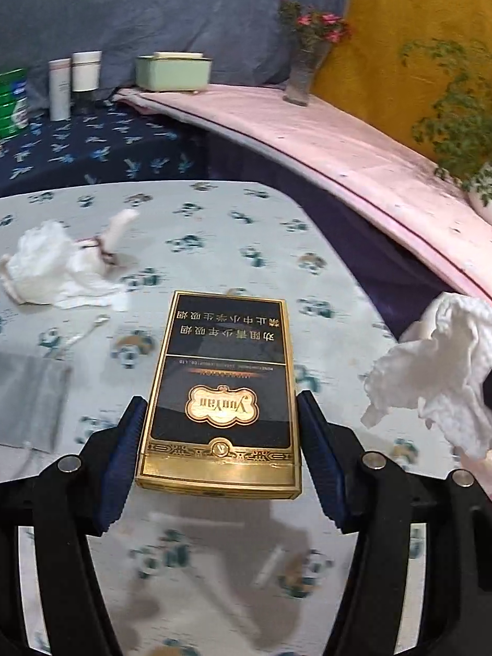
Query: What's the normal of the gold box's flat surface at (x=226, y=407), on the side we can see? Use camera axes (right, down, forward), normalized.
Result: x=0.11, y=-0.63, z=-0.77
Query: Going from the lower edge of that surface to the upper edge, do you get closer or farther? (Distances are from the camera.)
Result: farther
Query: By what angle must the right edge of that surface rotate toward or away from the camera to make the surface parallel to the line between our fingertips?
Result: turn it toward the camera by 2°
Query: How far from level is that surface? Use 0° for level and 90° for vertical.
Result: 5°
